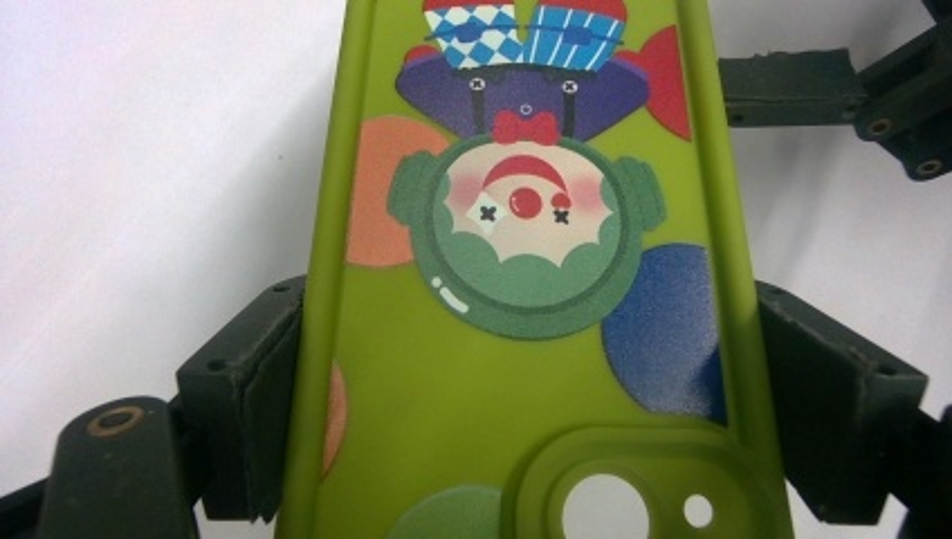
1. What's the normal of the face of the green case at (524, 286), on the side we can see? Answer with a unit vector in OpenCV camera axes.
[-0.01, -0.26, -0.97]
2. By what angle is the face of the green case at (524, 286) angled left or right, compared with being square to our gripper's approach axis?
1° left
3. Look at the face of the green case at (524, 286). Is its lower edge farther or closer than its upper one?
closer
